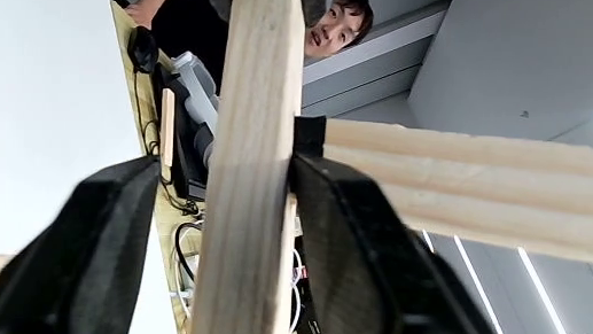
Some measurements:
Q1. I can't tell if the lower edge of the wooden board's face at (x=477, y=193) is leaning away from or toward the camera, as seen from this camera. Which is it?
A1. toward

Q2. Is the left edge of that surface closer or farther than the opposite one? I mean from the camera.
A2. closer

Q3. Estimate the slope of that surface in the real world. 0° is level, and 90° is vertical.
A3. 72 degrees

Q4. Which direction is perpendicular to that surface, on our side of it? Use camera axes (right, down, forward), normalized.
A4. (0.18, -0.20, -0.96)

